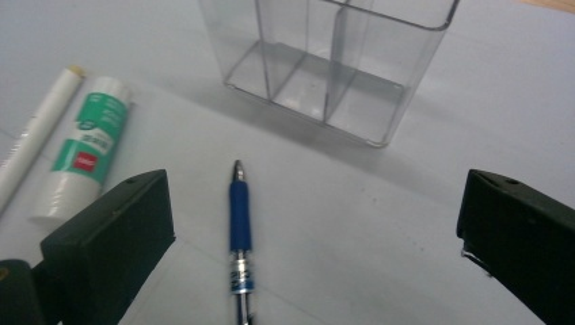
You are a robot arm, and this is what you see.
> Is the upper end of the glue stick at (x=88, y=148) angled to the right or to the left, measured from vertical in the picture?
Right
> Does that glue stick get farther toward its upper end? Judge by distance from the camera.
Yep
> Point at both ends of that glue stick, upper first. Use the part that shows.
(x=118, y=81) and (x=55, y=221)
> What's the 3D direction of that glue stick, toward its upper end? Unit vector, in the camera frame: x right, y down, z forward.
x=0.03, y=-0.86, z=0.51
